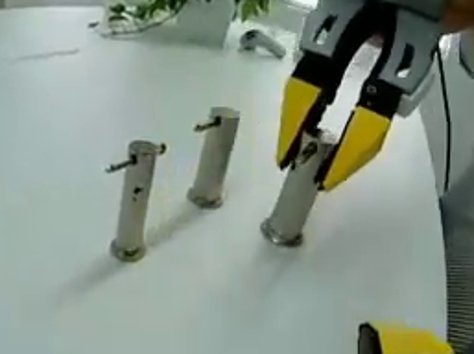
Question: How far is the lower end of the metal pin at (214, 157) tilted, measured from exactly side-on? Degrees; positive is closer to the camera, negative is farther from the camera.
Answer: -26

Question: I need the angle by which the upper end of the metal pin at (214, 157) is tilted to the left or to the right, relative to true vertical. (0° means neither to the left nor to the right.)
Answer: 1 deg to the left

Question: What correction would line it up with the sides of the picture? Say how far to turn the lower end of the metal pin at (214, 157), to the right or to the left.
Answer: turn it 13 deg to the right

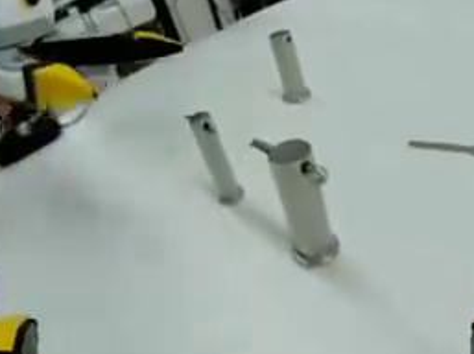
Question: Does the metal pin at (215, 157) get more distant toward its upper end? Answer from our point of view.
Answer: nope

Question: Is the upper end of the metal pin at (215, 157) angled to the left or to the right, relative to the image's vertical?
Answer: to the left

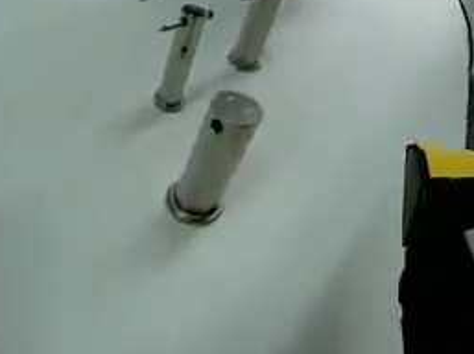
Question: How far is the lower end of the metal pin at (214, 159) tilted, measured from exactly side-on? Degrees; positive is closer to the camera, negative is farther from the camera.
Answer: -48

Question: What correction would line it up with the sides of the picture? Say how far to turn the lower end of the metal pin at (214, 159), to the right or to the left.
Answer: turn it 24 deg to the right

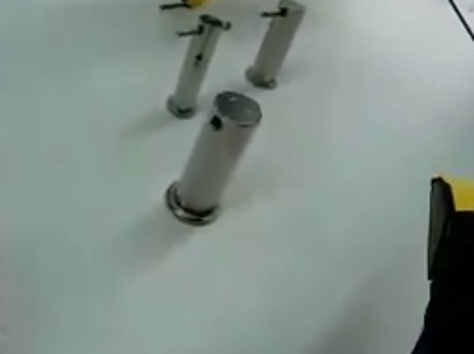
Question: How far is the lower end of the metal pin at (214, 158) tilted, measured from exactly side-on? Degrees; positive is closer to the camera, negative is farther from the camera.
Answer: -45

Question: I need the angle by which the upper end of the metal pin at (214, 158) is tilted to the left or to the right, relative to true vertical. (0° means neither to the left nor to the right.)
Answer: 2 deg to the right

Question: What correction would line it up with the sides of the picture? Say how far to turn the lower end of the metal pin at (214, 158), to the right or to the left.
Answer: turn it 28 deg to the right

